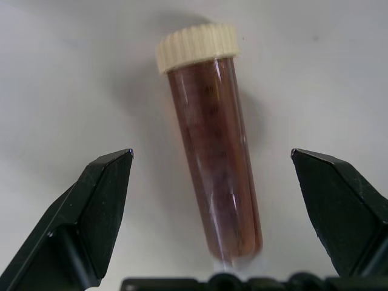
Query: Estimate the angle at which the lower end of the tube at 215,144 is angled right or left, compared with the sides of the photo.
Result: 13° right
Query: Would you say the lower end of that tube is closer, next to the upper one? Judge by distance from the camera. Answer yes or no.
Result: no
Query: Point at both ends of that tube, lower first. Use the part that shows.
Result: 241,263 and 188,27
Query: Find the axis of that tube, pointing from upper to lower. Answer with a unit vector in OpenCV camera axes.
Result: [0.23, 0.95, 0.19]
